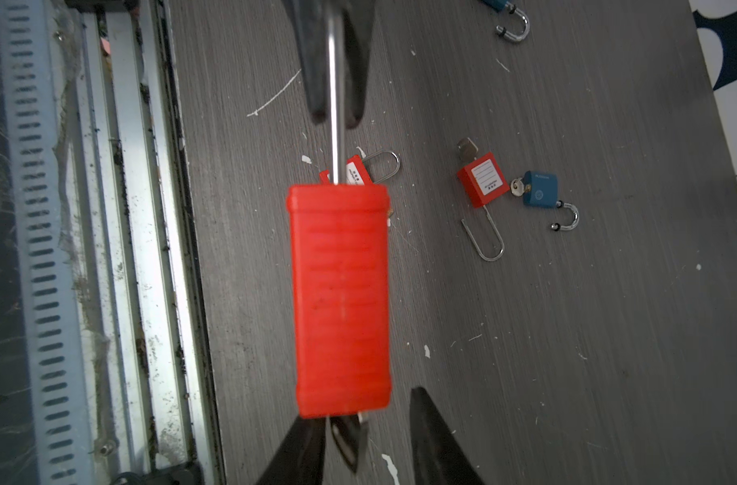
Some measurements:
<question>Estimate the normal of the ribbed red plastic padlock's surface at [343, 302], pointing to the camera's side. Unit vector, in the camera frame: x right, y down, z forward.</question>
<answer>(0.12, 0.08, -0.99)</answer>
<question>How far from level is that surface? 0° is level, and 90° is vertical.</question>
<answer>12 deg.</answer>
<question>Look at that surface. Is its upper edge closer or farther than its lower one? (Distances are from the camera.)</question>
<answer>Closer.</answer>
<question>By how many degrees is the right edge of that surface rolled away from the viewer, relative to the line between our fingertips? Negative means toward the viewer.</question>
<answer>7</answer>
